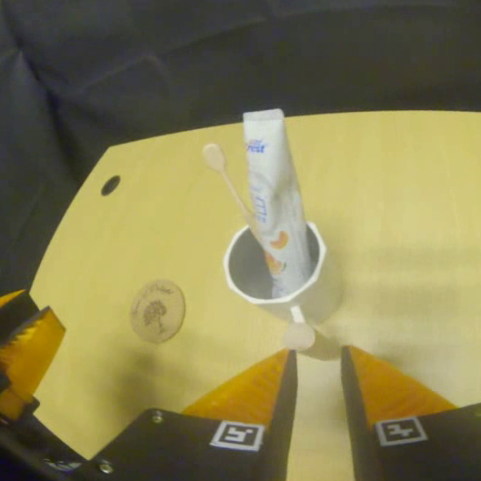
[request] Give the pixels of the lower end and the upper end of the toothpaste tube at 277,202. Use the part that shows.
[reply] 295,294 and 261,110
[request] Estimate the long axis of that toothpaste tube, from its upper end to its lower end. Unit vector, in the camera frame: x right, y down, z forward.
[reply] [0.22, 0.85, 0.47]
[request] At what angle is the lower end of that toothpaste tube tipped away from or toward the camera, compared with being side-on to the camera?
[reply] Away by 25 degrees
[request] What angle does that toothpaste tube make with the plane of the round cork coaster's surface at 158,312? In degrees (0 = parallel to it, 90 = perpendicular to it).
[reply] 62 degrees
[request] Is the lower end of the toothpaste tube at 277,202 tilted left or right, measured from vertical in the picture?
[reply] Right
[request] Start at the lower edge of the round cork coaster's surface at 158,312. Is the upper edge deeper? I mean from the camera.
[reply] Yes
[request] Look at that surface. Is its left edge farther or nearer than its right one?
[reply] Farther
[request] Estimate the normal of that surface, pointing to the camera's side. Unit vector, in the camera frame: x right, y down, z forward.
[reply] [-0.37, -0.52, -0.77]
